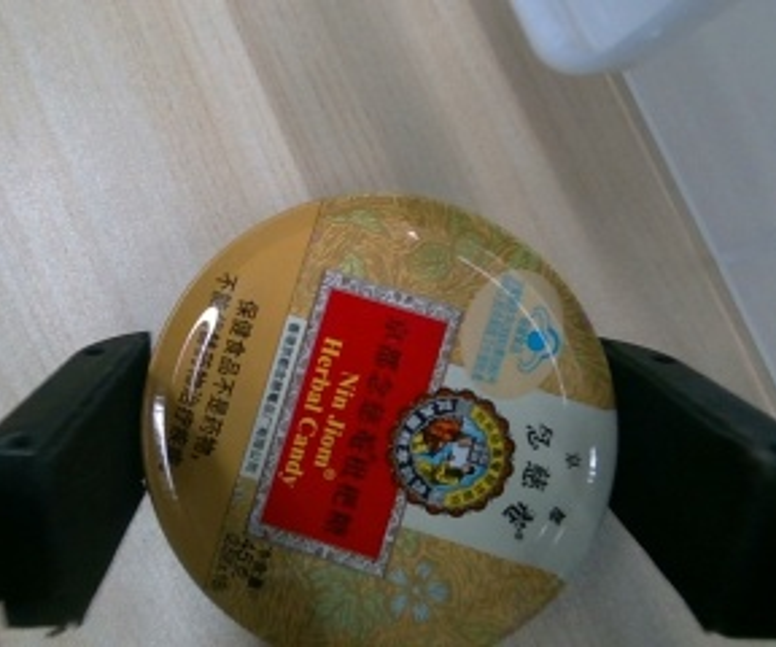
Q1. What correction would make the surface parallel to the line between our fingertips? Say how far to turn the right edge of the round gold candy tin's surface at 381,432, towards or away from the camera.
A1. Turn it away from the camera by 3°.

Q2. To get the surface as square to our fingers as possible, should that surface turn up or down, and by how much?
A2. Turn it down by 20°.

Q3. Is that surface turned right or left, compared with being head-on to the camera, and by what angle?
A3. Right by 5°.

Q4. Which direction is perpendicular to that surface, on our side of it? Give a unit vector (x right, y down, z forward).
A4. x=0.09, y=-0.05, z=-0.99

